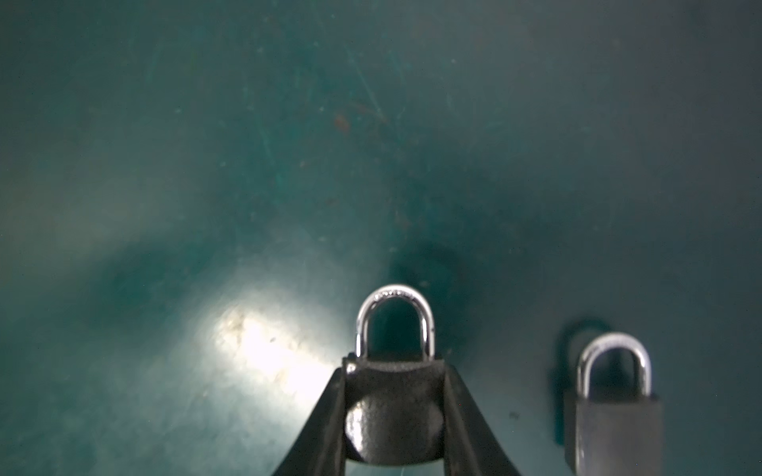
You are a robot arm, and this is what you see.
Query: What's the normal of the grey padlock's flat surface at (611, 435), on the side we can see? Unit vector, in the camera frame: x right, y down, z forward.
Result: [-0.17, 0.07, -0.98]
